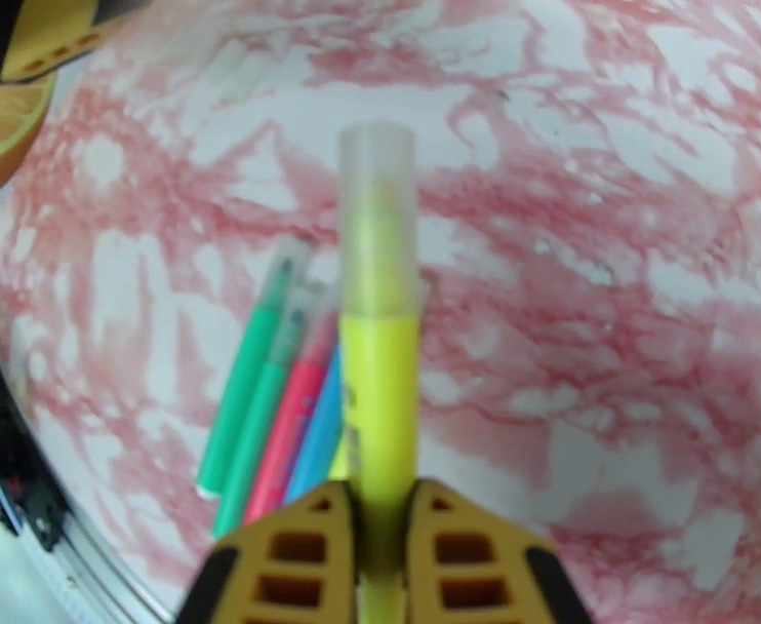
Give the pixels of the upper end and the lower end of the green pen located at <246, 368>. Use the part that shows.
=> <297, 238> and <205, 498>
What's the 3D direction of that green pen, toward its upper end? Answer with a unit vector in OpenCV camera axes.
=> x=0.33, y=-0.93, z=0.16
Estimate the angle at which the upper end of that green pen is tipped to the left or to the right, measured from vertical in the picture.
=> 19 deg to the right
